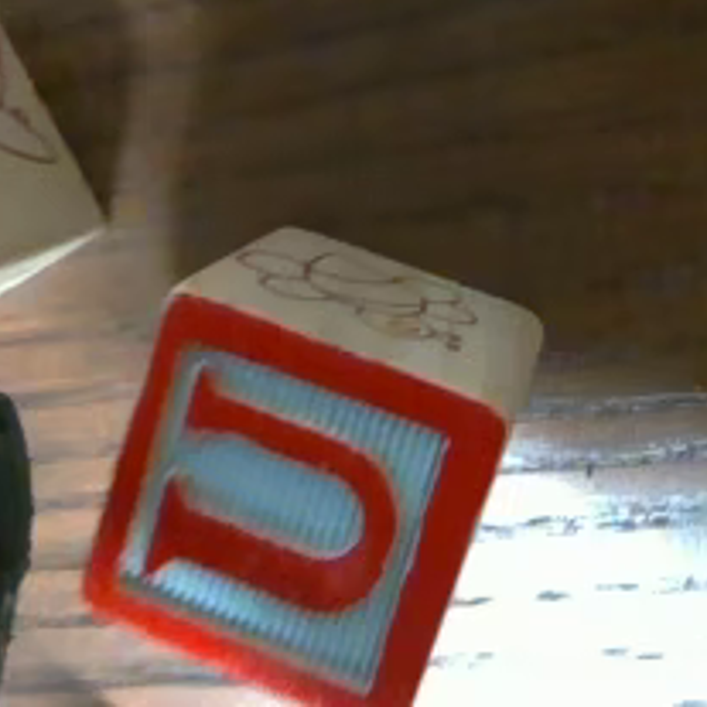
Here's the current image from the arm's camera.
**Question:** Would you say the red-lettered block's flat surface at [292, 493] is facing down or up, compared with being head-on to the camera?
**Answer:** down

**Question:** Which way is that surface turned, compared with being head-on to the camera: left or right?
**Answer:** left

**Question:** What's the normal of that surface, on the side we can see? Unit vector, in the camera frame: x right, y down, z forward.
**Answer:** [-0.25, 0.24, -0.94]

